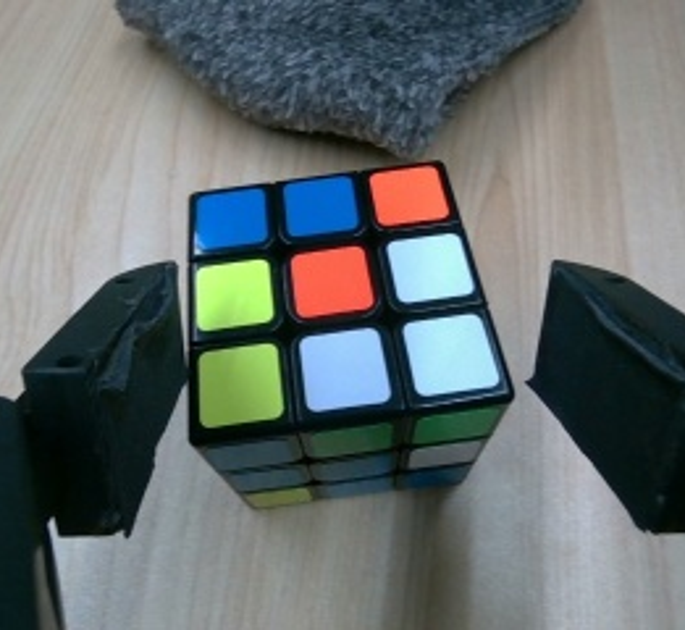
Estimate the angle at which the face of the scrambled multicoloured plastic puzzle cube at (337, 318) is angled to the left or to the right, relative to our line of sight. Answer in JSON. {"direction": "left", "degrees": 3}
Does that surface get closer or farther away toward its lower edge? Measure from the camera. closer
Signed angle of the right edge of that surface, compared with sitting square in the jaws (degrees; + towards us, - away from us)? 4
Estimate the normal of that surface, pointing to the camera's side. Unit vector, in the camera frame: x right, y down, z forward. [-0.04, -0.46, -0.89]
